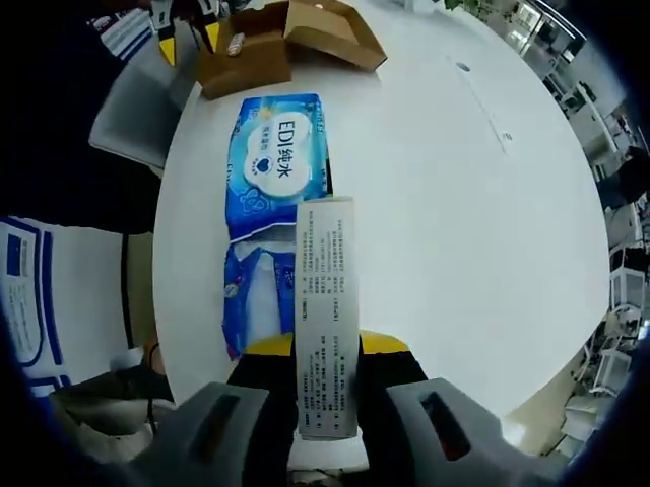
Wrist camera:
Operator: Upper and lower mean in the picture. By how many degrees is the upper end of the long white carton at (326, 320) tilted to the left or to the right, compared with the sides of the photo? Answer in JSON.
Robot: {"direction": "left", "degrees": 1}
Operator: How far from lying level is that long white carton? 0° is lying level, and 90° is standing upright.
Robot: 10°.
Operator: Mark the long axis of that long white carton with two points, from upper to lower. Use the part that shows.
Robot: (324, 198) and (328, 439)
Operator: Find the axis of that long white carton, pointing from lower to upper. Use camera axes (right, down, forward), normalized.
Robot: [-0.01, -0.94, 0.34]
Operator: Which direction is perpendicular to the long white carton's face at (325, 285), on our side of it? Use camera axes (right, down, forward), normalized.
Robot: [-0.10, -0.32, -0.94]
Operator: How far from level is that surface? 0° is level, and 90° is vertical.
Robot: 10°.
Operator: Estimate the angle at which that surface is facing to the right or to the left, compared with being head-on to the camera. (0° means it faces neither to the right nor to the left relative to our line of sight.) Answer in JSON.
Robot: {"direction": "left", "degrees": 6}
